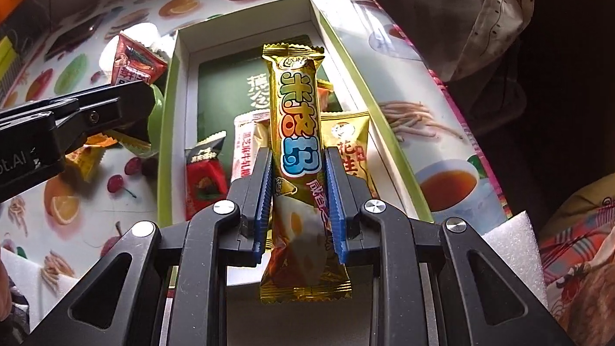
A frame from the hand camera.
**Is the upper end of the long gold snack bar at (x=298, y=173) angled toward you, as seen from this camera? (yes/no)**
no

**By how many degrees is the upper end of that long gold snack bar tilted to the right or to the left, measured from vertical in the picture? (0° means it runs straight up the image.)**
left by 4 deg

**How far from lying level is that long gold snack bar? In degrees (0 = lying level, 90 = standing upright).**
7 deg

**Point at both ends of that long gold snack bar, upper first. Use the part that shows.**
(x=290, y=43) and (x=307, y=301)

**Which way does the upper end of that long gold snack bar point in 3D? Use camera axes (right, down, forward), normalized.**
(-0.08, -0.95, 0.29)

